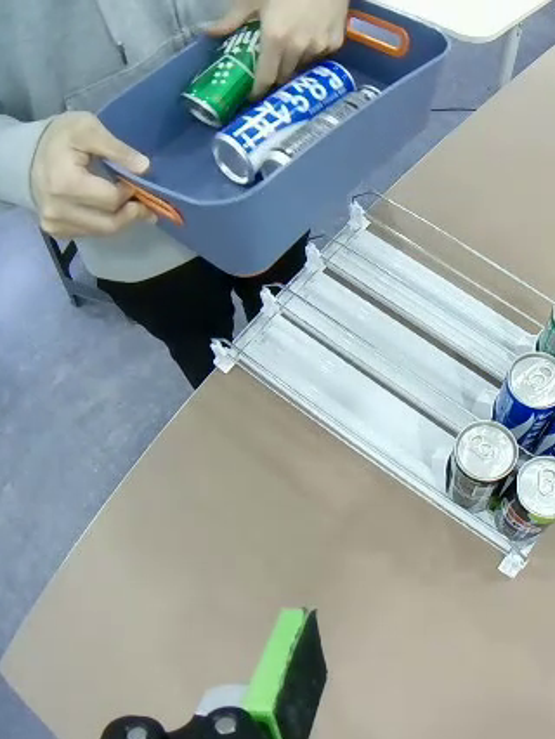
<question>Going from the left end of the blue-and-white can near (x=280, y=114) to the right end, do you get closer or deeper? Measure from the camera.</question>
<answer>Deeper.</answer>
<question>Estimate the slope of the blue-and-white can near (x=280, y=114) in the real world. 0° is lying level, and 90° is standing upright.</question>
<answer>0 degrees.</answer>
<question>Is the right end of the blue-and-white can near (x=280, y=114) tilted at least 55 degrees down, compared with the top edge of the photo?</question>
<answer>Nope.</answer>
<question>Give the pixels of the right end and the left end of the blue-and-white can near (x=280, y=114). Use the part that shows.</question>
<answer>(x=345, y=67) and (x=217, y=164)</answer>
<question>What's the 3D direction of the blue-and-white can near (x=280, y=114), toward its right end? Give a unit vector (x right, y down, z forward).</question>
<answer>x=0.66, y=-0.72, z=0.22</answer>
